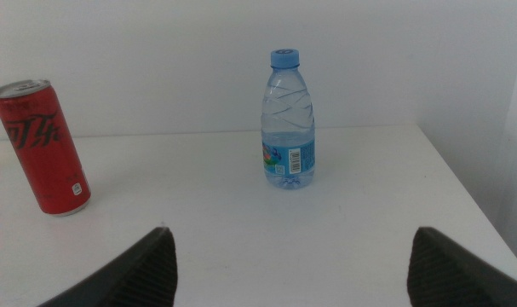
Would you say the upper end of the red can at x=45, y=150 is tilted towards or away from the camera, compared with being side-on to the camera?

Towards the camera

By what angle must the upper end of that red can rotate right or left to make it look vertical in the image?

Turn it 22° right

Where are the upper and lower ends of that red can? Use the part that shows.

x=17, y=82 and x=71, y=214

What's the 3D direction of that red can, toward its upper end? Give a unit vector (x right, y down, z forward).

x=-0.10, y=-0.88, z=-0.47

